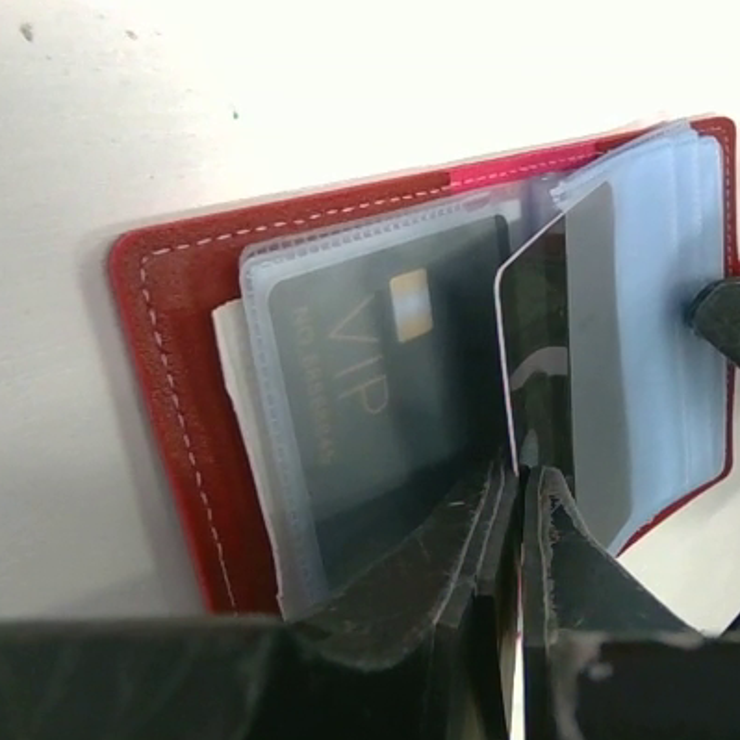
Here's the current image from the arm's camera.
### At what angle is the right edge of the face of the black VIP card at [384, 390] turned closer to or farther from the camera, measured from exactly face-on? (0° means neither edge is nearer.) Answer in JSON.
{"direction": "farther", "degrees": 41}

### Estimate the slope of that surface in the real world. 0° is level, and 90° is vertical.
3 deg.

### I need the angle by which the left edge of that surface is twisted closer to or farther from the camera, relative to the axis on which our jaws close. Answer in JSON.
{"direction": "closer", "degrees": 53}

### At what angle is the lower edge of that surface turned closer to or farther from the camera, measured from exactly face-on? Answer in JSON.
{"direction": "farther", "degrees": 12}

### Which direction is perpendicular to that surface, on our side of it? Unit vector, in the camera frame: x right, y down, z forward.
[0.64, 0.14, -0.76]

